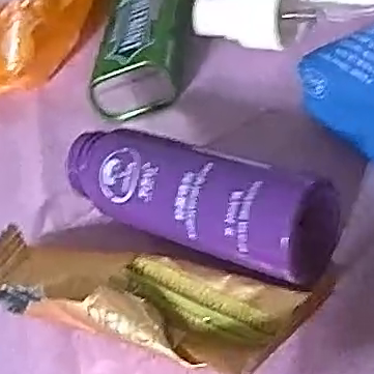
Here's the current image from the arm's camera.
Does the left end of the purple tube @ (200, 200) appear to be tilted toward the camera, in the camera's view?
no
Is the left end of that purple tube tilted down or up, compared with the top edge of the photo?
up
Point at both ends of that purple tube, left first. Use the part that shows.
(69, 150) and (335, 245)
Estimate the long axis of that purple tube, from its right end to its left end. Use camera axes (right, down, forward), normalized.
(-0.70, -0.23, 0.67)
